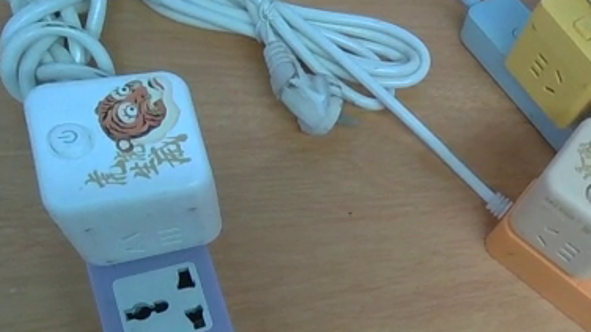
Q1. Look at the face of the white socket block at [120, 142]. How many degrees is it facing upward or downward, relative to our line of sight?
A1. Up by 31°.

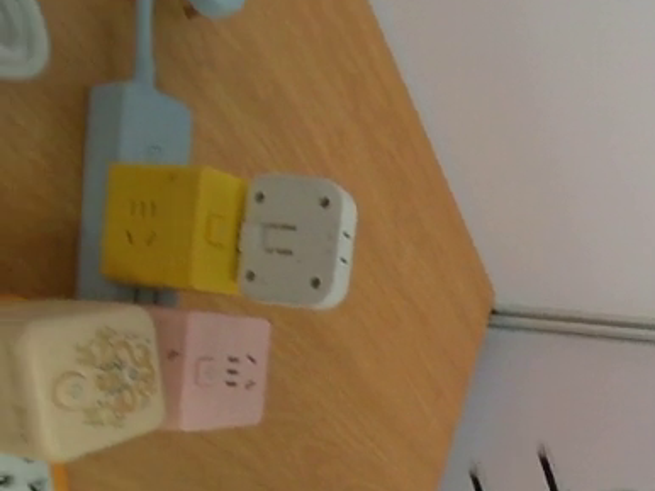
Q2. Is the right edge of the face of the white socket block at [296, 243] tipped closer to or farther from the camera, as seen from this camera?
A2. Closer.

